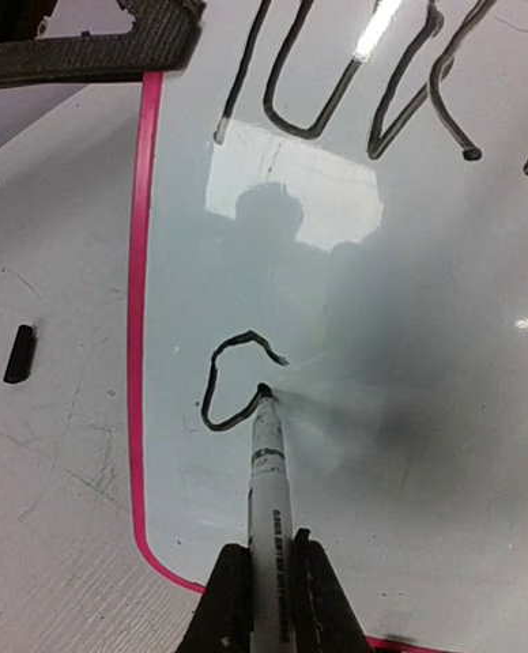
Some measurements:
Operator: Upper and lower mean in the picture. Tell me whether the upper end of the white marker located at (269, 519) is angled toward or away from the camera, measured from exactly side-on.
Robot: Away
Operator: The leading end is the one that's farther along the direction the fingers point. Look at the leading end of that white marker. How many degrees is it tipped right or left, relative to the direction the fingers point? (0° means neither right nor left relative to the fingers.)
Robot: Left by 1 degree
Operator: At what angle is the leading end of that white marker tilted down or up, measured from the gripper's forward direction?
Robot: 0 degrees
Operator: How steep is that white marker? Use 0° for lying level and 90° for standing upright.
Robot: 32 degrees
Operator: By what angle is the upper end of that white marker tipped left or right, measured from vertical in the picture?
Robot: Left by 1 degree
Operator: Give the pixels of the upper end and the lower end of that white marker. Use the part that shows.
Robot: (266, 386) and (272, 652)
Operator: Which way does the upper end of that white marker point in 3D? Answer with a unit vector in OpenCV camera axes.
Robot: (-0.01, -0.44, 0.90)
